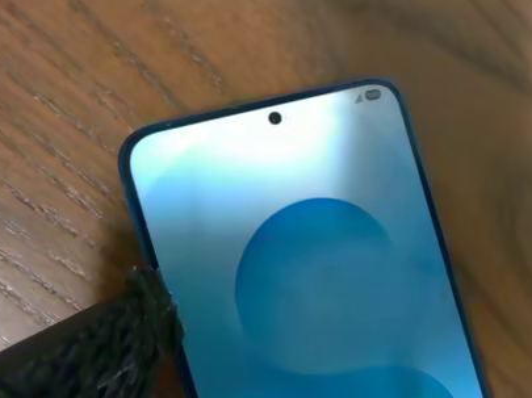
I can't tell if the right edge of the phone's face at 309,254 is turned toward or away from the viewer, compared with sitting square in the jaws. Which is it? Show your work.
Normal (right, down, forward): x=0.12, y=0.00, z=-0.99
Line between the fingertips: x=0.97, y=0.02, z=-0.24
Result: Away from the viewer.
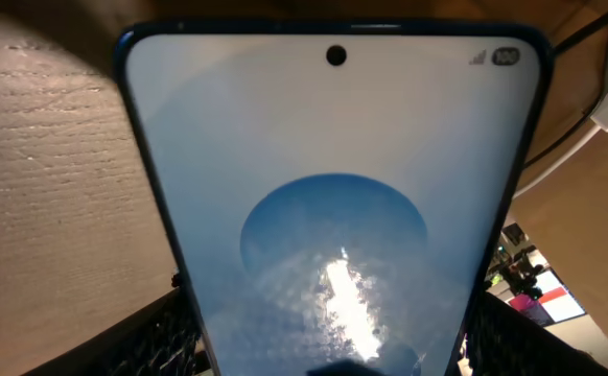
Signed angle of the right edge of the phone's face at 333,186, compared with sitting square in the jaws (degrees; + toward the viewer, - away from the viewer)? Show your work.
Normal (right, down, forward): x=-0.06, y=0.48, z=-0.88
Line between the fingertips: x=1.00, y=0.01, z=-0.09
Result: -2
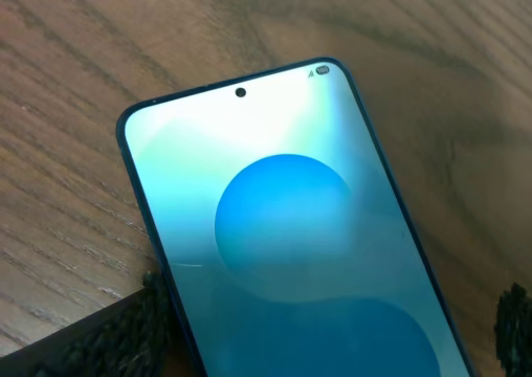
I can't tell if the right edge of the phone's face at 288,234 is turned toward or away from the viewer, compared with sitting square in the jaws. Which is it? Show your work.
Normal (right, down, forward): x=0.03, y=-0.19, z=-0.98
Line between the fingertips: x=0.98, y=0.01, z=-0.20
Result: Away from the viewer.
